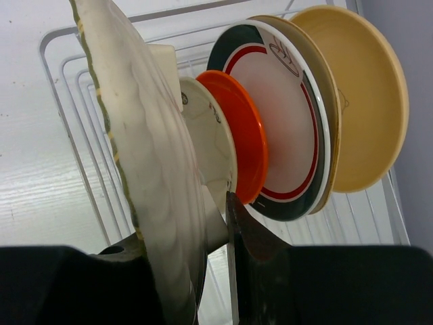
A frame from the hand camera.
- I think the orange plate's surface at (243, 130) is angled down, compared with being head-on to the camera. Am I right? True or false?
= true
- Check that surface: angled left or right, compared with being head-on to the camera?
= left
